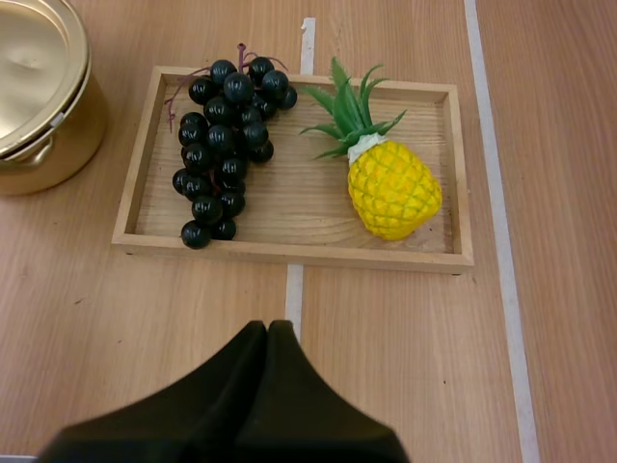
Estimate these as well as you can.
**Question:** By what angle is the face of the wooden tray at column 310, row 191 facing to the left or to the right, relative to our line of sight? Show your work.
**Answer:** Normal (right, down, forward): x=0.02, y=-0.31, z=-0.95
Result: To the right by 1 degree

